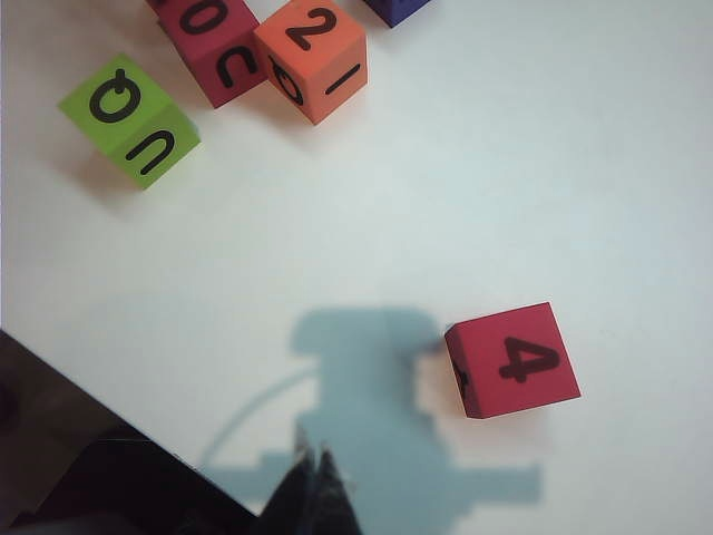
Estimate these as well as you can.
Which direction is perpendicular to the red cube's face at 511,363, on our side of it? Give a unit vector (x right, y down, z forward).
(-0.04, -0.27, -0.96)
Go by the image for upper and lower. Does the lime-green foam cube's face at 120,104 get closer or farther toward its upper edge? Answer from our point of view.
Farther.
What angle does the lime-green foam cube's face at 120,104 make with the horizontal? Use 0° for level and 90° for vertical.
0°.
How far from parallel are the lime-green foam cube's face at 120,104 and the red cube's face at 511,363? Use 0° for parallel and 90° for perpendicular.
1°.
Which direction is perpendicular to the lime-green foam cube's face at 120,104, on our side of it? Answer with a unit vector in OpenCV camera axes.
(-0.03, -0.26, -0.96)
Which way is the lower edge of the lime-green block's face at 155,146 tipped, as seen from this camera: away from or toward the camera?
Away from the camera.
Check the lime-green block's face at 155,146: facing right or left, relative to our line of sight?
Right.
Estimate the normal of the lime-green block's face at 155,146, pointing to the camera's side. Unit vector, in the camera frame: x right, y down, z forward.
(0.72, 0.66, -0.20)
